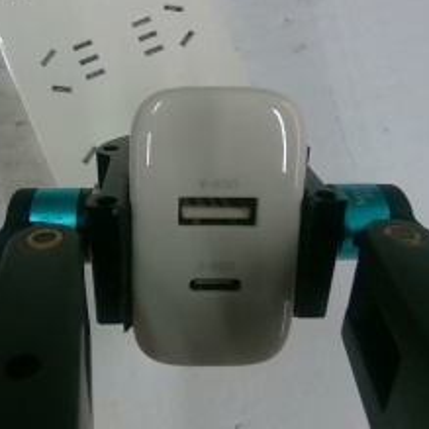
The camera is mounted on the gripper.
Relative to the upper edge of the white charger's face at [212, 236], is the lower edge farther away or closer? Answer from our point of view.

farther away

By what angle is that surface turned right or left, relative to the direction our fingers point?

left by 3 degrees

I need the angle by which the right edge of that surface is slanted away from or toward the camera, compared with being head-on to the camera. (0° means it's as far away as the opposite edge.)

away from the camera by 4 degrees

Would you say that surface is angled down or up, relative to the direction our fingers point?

up

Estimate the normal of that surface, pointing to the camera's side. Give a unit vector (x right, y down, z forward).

x=0.08, y=0.21, z=-0.98

